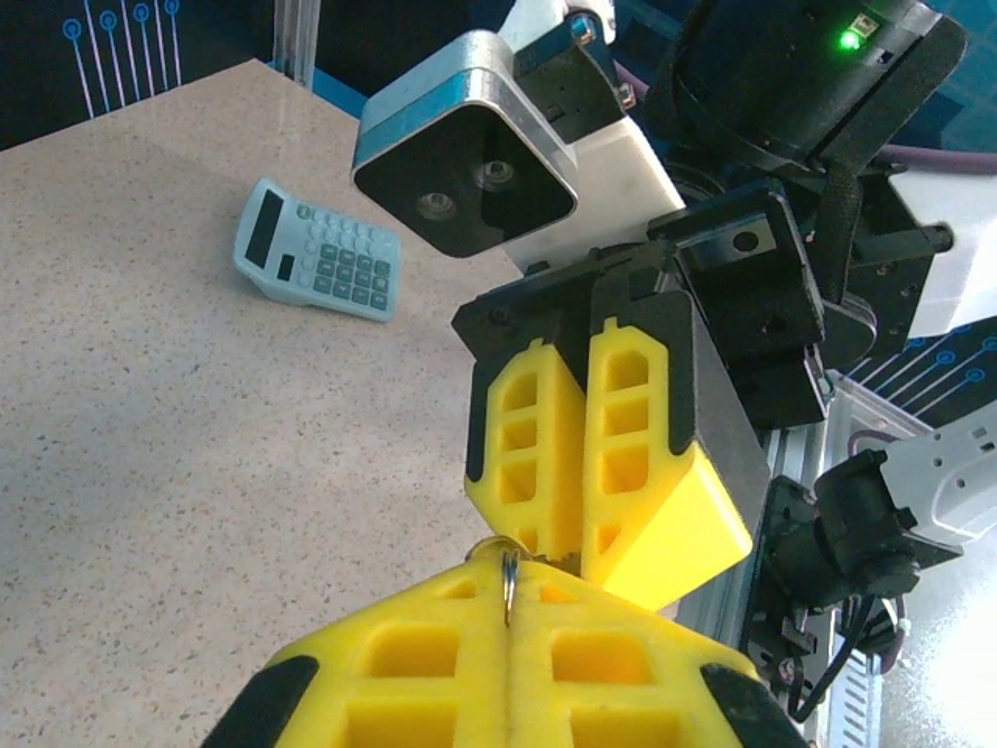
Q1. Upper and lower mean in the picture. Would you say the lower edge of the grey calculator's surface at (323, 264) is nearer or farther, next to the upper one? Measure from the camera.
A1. Nearer.

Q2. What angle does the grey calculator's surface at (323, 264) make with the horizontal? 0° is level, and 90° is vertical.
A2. 8°.

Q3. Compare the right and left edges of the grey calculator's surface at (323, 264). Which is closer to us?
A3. The left edge.

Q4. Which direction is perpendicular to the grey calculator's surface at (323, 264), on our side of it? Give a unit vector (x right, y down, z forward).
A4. (0.44, -0.54, -0.71)

